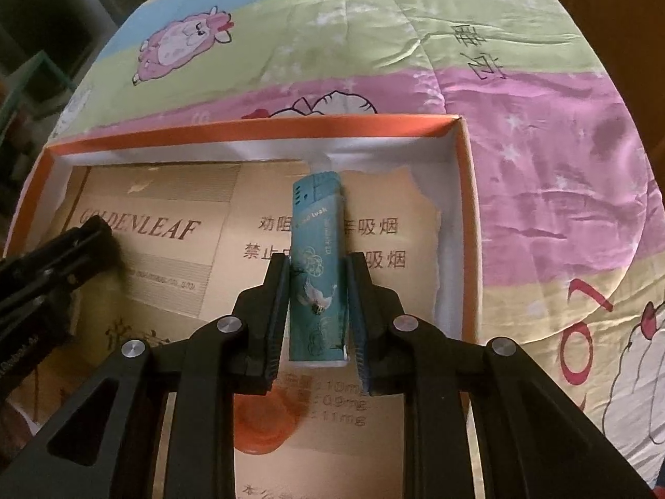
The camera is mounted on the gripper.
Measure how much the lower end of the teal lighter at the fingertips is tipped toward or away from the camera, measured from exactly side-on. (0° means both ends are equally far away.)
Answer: 24° toward.
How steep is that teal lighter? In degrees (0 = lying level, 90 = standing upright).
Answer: 8°.
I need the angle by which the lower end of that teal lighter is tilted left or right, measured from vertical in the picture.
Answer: 1° left.
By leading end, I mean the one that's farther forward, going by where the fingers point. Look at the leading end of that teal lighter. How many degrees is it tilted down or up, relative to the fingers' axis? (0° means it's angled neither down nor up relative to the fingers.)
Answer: 37° up.
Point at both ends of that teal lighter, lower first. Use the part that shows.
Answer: [315, 366] and [318, 171]
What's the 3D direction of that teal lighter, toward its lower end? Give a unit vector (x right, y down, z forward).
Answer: [0.01, 0.90, -0.43]
